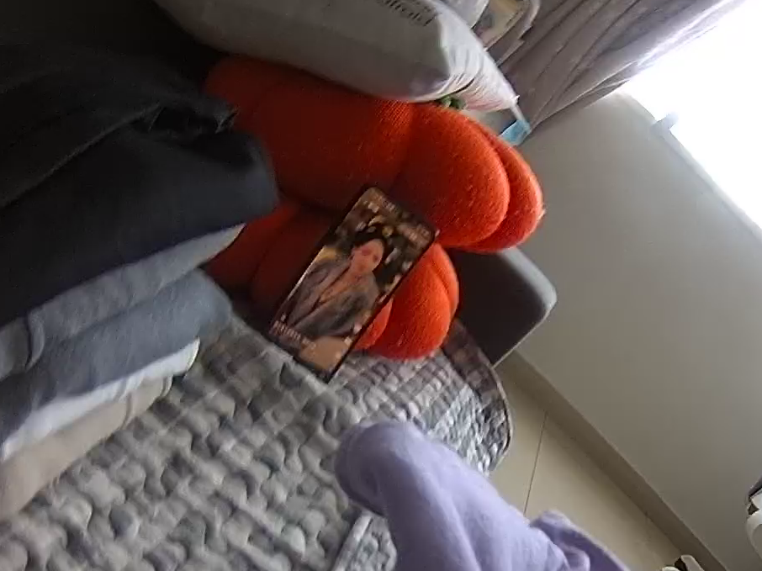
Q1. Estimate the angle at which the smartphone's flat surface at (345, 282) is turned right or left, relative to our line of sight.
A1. 9° right

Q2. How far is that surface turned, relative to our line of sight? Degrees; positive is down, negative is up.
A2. 13

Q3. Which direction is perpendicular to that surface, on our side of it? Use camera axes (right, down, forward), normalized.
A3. [0.21, 0.22, -0.95]

